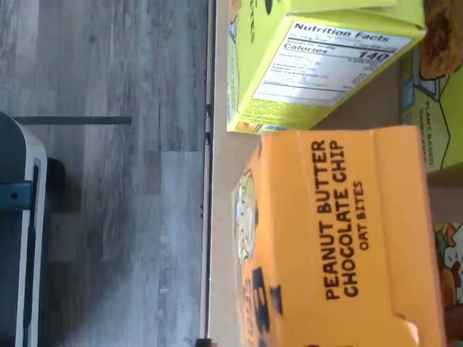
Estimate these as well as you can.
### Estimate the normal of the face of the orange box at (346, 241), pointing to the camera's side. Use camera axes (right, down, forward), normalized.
(0.04, -0.16, -0.99)

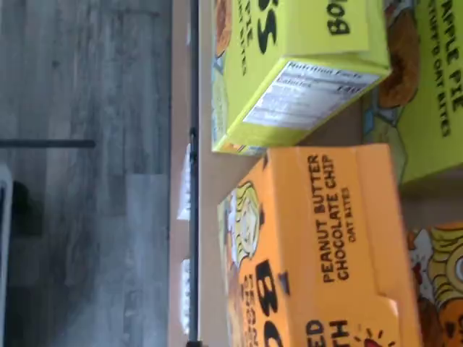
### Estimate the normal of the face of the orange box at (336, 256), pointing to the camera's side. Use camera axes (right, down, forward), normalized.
(0.14, -0.24, -0.96)

